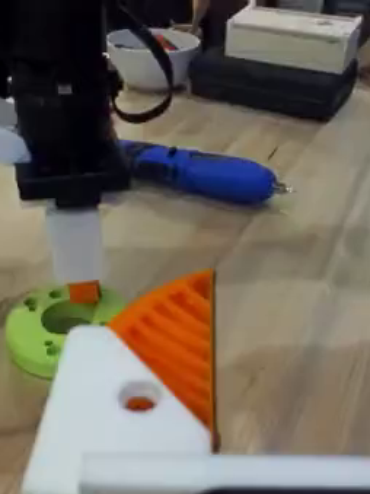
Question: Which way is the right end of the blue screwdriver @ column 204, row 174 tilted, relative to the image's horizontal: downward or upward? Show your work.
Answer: Ends: right column 289, row 192; left column 117, row 156
Result: Down.

